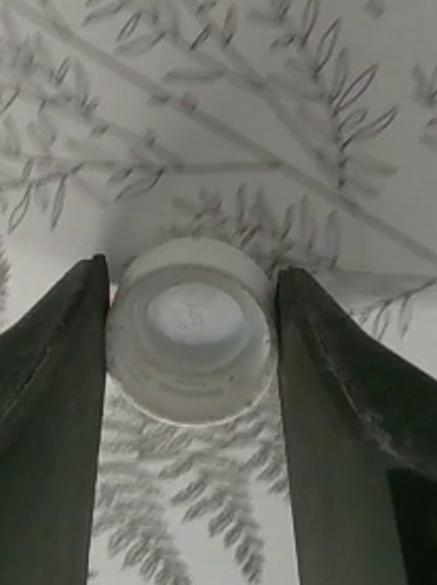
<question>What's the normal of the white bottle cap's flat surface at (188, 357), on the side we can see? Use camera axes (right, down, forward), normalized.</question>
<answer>(0.08, 0.19, -0.98)</answer>
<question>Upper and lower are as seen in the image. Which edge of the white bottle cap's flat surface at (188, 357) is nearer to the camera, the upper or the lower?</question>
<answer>upper</answer>
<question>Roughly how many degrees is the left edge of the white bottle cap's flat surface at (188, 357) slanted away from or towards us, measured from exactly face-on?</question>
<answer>2 degrees towards</answer>
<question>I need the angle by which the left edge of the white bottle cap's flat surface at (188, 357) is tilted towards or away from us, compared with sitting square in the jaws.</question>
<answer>3 degrees towards</answer>
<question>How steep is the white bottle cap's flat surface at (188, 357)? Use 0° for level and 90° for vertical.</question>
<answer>19 degrees</answer>
